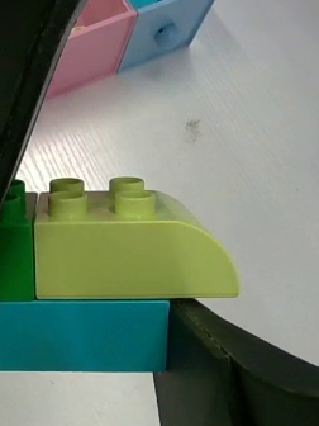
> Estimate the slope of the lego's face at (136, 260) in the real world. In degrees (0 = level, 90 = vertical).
30 degrees
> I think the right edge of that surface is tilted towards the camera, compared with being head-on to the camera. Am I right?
no
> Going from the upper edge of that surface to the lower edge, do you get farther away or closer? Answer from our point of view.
farther away
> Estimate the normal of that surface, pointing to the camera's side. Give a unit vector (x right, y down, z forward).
x=0.22, y=0.18, z=-0.96
